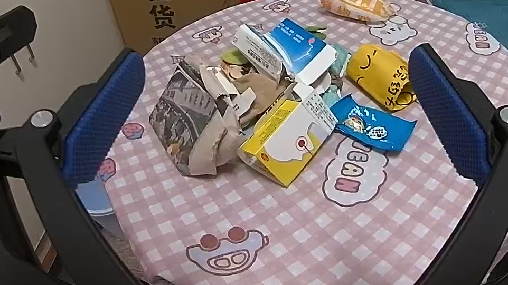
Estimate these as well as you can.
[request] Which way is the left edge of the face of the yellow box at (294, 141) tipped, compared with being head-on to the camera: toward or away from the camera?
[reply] Toward the camera.
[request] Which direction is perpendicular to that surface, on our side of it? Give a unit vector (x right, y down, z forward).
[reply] x=0.50, y=0.13, z=-0.86
